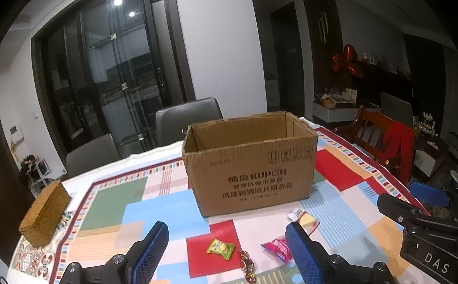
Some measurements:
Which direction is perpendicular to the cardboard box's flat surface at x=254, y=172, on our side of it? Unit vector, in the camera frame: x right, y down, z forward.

[0.08, 0.42, -0.90]

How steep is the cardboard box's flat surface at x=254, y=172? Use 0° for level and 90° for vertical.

89 degrees.

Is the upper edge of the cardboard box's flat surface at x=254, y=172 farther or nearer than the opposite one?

Nearer.

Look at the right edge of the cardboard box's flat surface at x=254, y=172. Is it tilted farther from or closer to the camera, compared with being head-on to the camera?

Farther from the camera.

